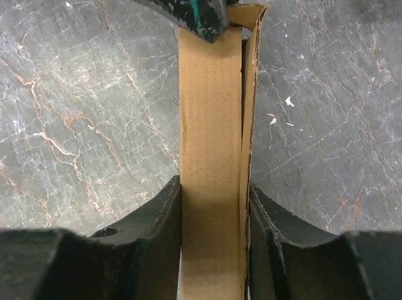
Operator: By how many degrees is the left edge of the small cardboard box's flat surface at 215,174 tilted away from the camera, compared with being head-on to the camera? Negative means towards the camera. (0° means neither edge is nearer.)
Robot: 0
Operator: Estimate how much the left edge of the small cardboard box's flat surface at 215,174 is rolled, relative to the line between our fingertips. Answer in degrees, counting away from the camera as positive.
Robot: 0
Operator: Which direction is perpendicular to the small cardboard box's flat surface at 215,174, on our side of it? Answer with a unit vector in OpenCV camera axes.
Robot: x=-0.05, y=0.03, z=-1.00
